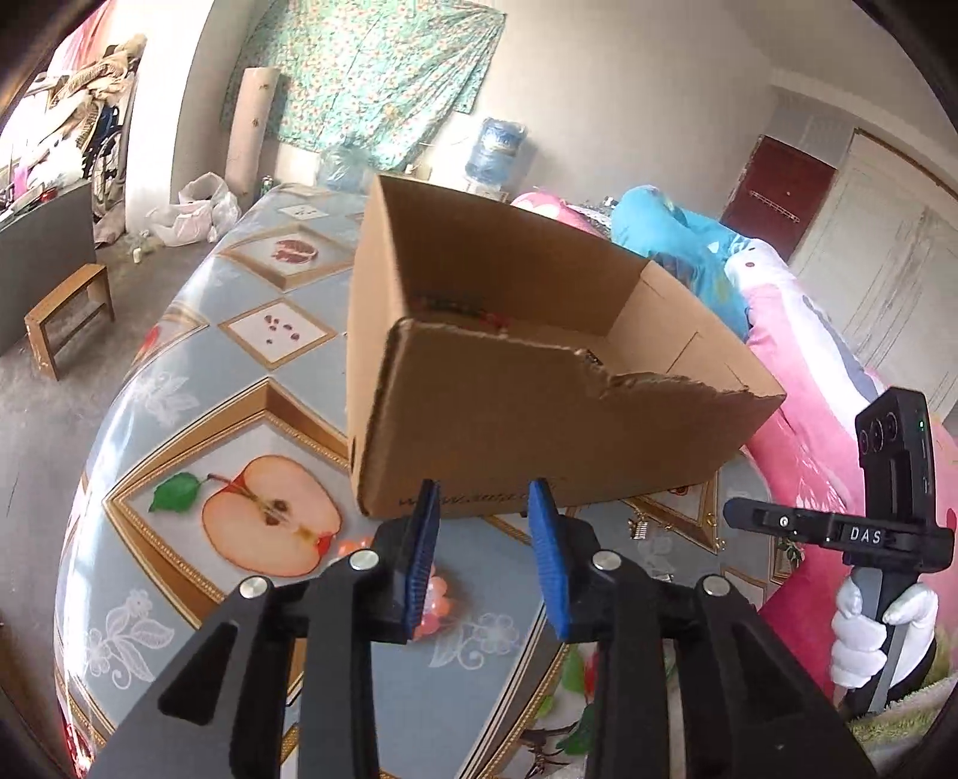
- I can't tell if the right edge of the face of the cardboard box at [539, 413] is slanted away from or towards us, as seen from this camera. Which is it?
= Away
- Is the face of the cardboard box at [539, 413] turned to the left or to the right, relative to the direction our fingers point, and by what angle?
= Right by 15 deg
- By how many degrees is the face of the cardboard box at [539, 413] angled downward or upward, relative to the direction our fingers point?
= Down by 32 deg
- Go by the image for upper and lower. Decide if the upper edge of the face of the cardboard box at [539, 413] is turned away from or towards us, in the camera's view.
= Towards
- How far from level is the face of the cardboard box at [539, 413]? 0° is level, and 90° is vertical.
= 90 deg
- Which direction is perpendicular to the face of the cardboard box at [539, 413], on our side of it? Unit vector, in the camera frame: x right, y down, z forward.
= x=0.23, y=0.70, z=-0.68
